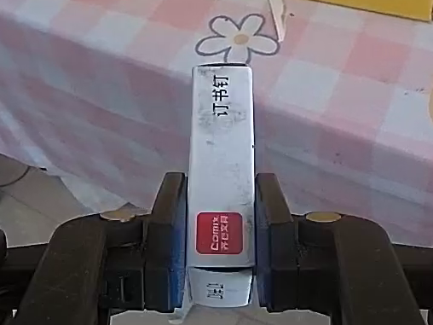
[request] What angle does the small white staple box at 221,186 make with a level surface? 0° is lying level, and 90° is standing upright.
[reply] 1 degree
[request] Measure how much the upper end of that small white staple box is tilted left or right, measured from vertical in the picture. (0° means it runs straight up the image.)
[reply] 0 degrees
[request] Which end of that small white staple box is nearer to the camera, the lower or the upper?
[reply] the lower end
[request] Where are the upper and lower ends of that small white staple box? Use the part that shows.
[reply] 222,64 and 220,306
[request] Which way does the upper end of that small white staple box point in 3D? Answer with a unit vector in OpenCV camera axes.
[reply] [0.01, -0.85, 0.52]
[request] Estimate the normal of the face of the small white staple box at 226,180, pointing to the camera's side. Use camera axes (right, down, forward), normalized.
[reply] [-0.04, -0.52, -0.85]
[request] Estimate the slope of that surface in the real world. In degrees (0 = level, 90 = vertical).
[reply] 5 degrees
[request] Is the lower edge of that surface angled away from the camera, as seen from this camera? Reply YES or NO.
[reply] NO
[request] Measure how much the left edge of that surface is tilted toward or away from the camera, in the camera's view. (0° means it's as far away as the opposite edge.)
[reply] away from the camera by 2 degrees
